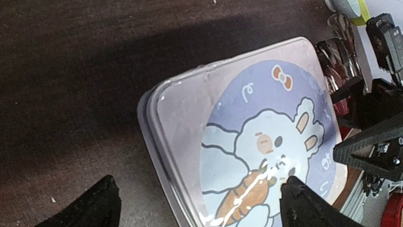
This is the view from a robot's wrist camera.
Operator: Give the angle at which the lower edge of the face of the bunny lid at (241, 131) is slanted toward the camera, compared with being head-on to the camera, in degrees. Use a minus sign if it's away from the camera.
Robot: 1
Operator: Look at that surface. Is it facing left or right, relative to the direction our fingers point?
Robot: right
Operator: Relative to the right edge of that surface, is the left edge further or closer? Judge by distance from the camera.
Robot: closer
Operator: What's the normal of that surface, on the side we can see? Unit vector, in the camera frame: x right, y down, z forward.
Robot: [0.44, -0.08, -0.90]
